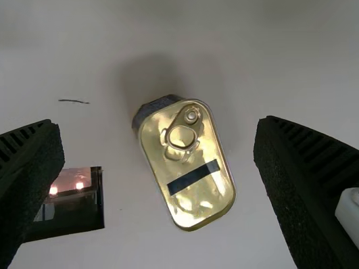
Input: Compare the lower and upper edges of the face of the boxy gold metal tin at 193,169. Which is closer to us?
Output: The upper edge
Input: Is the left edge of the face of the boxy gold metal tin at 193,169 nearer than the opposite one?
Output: Yes
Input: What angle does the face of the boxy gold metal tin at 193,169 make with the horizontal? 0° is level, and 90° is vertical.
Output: 7 degrees
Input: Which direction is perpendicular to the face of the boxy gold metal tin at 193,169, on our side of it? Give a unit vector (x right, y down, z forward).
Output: x=0.22, y=0.22, z=-0.95
